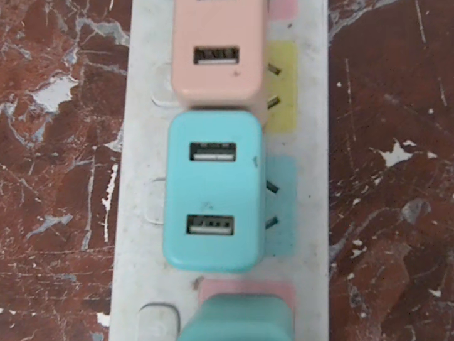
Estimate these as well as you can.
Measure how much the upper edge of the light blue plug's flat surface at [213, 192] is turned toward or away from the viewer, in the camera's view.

5 degrees away

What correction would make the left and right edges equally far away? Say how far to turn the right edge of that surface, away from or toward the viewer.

turn it 7 degrees away from the viewer

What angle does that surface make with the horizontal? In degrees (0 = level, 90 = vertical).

1 degree

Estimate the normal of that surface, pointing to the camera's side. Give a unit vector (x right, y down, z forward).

(-0.10, -0.13, -0.99)

